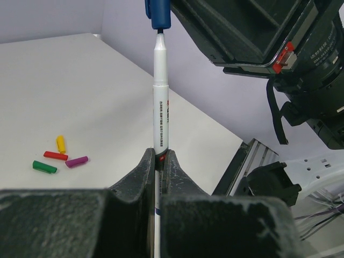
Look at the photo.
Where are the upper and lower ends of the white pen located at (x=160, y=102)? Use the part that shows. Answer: (x=160, y=29) and (x=161, y=170)
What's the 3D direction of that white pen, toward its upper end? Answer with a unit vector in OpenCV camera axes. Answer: [0.01, -0.94, -0.34]
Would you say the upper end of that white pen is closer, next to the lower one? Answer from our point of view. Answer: yes
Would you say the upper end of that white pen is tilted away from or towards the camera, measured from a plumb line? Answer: away
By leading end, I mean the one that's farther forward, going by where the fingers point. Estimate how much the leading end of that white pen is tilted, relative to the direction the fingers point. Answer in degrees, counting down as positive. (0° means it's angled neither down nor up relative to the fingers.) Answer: -60
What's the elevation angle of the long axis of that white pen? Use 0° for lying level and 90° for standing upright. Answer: 60 degrees
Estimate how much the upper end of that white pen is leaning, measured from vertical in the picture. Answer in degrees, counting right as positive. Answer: 0
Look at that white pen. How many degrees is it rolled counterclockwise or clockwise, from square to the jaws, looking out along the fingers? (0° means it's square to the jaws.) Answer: 1 degree clockwise
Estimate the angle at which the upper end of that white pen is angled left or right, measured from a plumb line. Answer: 23 degrees left
